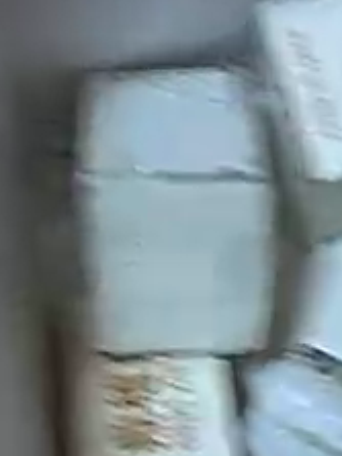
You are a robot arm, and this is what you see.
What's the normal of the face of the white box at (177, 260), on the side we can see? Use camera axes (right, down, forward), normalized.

[-0.02, 0.52, -0.85]

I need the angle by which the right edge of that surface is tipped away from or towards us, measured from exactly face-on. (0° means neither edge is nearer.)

1° towards us

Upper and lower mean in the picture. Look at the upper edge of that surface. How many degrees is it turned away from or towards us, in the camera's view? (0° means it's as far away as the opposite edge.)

33° towards us

